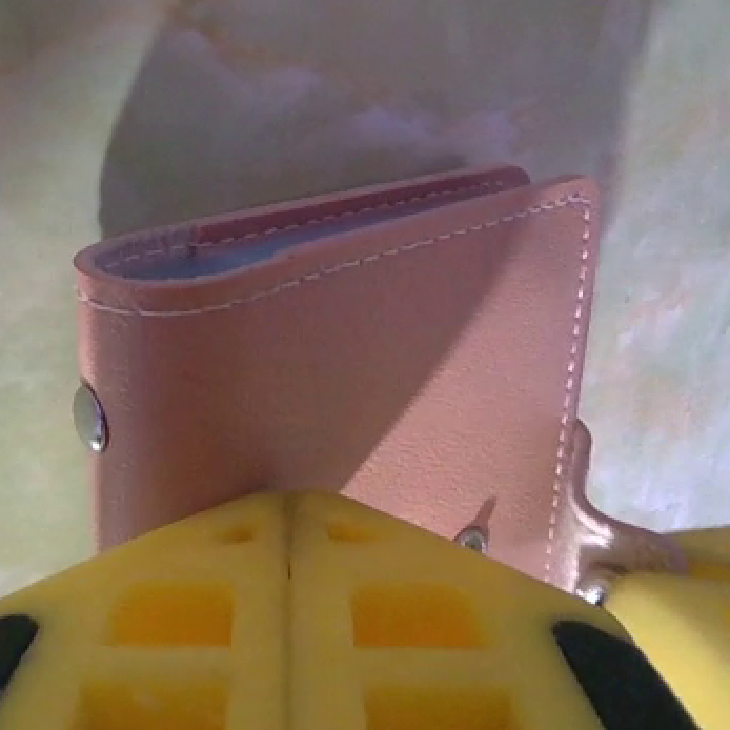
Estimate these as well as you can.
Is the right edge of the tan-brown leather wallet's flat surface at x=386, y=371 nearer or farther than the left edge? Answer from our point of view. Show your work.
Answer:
Normal (right, down, forward): (0.68, 0.32, -0.66)
Result: farther
